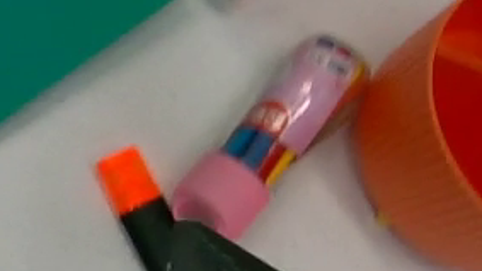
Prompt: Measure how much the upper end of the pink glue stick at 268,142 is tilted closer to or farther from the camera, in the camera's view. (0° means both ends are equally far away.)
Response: Farther from the camera by 23°.

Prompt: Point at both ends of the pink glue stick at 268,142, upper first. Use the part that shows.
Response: 348,46 and 193,231

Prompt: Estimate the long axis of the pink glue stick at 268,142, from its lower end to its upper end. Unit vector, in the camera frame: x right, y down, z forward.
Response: (0.59, -0.72, 0.37)

